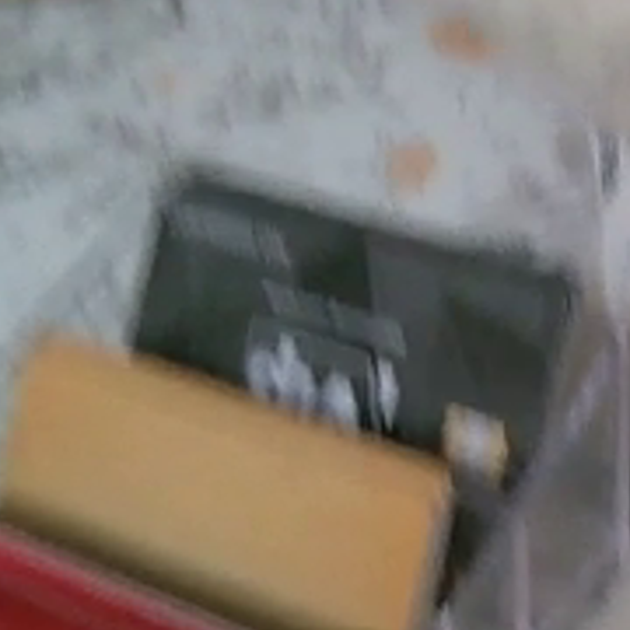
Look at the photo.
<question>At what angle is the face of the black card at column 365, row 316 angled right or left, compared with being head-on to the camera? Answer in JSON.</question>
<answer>{"direction": "left", "degrees": 36}</answer>
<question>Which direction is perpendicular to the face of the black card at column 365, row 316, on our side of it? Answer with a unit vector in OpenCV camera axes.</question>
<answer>x=-0.60, y=-0.16, z=-0.78</answer>
